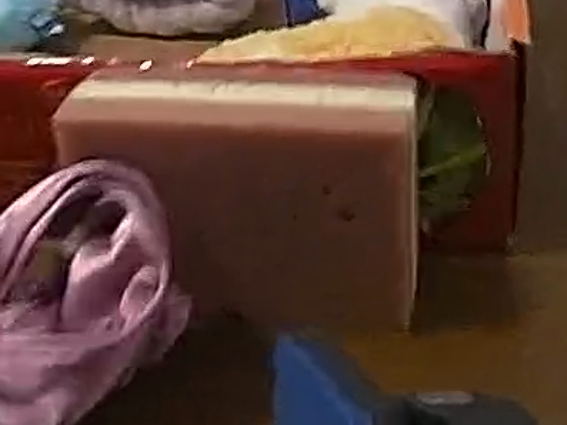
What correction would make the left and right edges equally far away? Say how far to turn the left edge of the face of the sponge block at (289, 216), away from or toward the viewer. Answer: turn it 8 degrees toward the viewer
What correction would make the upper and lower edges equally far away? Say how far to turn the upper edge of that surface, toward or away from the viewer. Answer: turn it 33 degrees away from the viewer
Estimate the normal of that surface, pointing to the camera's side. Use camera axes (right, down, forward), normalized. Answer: (-0.13, 0.54, -0.83)
